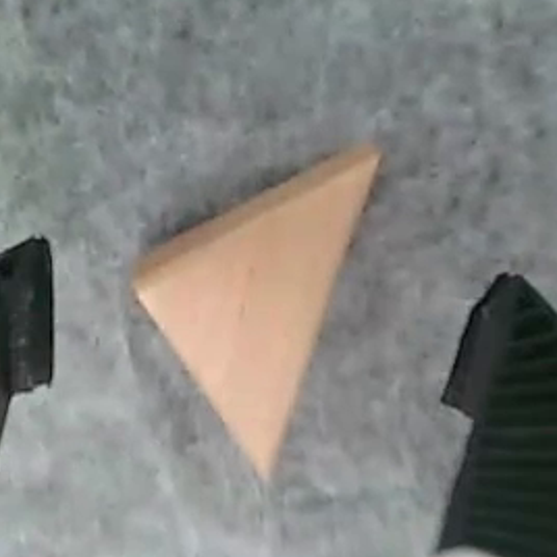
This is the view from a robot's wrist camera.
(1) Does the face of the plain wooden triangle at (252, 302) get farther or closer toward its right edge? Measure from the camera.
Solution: Farther.
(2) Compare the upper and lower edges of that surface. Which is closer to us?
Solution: The upper edge.
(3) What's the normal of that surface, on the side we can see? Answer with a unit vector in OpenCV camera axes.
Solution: [0.17, 0.46, -0.87]
